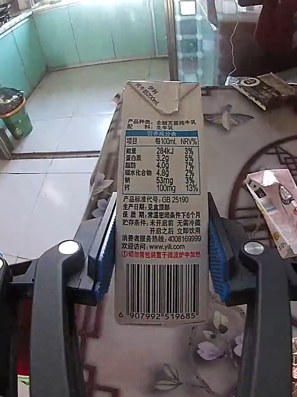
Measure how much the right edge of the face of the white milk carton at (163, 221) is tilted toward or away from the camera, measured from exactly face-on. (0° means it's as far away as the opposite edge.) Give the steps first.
Normal (right, down, forward): [0.00, -0.13, -0.99]
Result: 3° away from the camera
